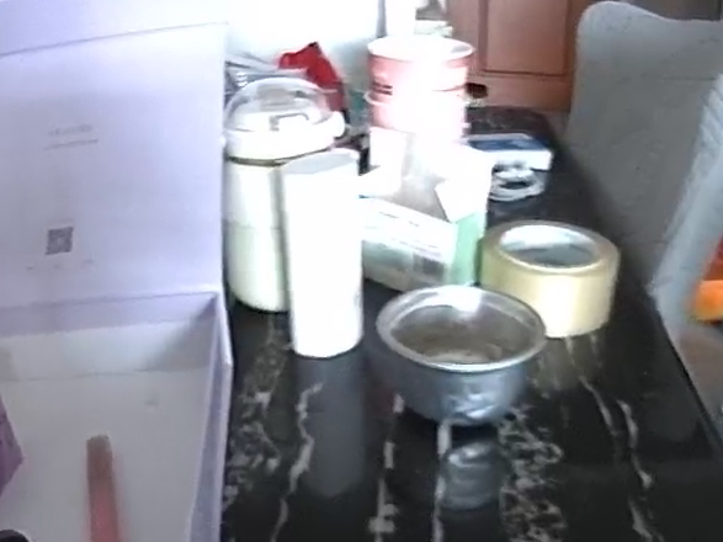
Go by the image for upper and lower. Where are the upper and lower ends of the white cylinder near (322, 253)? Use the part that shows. (313, 150) and (331, 356)
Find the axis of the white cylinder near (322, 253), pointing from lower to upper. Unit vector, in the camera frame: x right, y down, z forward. x=-0.06, y=-0.90, z=-0.43
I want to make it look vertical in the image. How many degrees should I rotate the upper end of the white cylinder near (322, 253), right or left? Turn it 5° right
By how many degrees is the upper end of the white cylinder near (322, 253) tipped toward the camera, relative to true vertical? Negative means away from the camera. -1
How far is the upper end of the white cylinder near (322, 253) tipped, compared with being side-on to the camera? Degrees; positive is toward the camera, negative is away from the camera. 25
